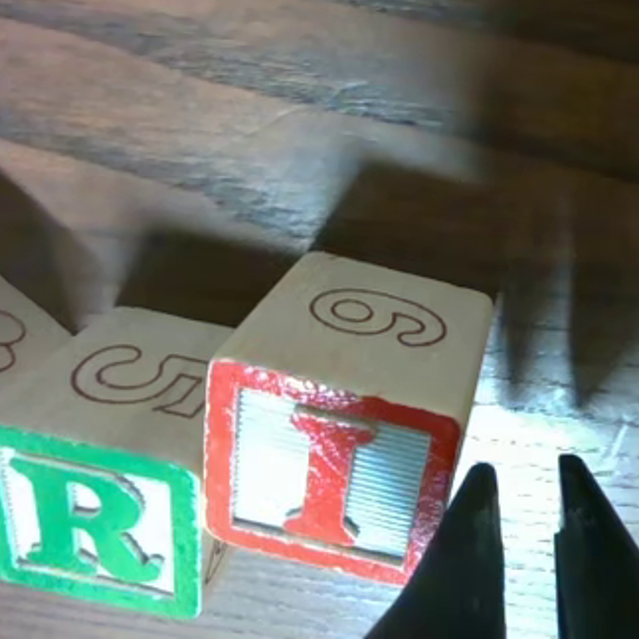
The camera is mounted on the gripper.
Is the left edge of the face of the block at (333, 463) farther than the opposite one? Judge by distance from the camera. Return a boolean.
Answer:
True
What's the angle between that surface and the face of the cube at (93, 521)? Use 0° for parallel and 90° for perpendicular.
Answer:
3 deg.
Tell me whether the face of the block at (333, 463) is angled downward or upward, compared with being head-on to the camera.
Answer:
Down.
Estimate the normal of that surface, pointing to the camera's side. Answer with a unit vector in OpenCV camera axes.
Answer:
[-0.34, 0.42, -0.84]
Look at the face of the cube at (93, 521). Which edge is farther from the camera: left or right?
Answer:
Left.
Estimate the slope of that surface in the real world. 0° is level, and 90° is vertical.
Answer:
1 deg.
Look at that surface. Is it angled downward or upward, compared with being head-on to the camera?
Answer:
Down.
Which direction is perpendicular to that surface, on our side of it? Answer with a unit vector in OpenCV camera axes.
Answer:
[-0.34, 0.47, -0.81]
